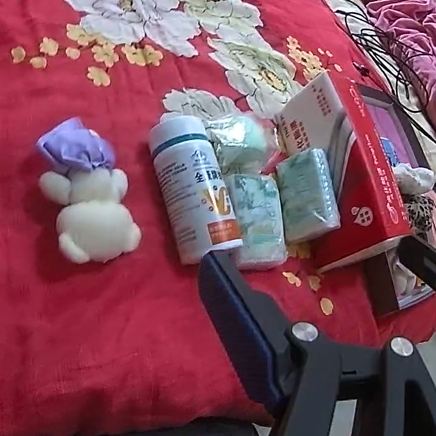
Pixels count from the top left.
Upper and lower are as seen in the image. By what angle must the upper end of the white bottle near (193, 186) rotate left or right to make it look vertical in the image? turn it 17 degrees right
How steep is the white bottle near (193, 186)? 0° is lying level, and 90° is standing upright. 2 degrees
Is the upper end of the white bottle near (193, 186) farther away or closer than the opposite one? farther away
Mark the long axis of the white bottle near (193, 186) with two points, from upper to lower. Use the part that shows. (169, 114) and (214, 258)
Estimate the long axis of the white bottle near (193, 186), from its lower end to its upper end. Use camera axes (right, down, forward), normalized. (-0.30, -0.94, 0.17)
